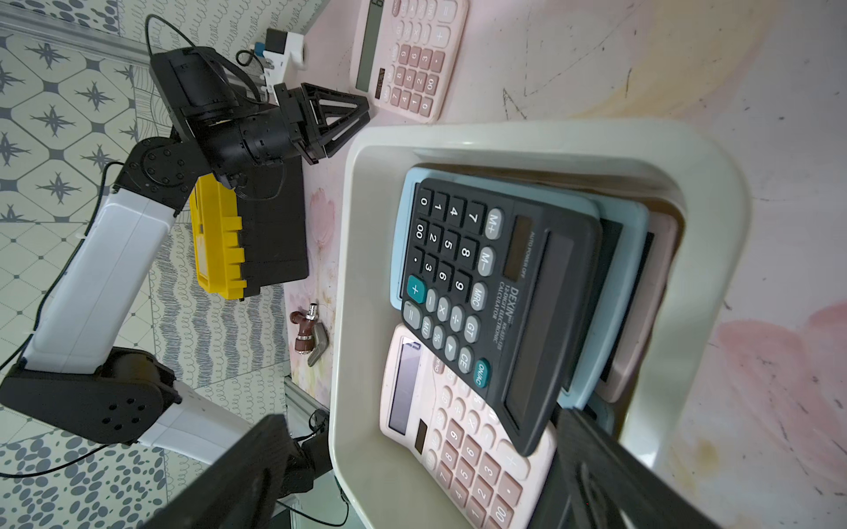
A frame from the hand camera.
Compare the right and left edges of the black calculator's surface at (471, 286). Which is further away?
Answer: Left
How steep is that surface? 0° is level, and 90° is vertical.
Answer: 7°
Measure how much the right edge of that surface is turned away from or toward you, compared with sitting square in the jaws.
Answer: 53° toward
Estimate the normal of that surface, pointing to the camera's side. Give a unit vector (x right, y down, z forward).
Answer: (-0.79, 0.06, -0.61)
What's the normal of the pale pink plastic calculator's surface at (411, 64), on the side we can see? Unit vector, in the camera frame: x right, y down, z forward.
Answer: (-0.62, 0.17, -0.77)
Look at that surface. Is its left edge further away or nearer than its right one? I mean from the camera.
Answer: Further away
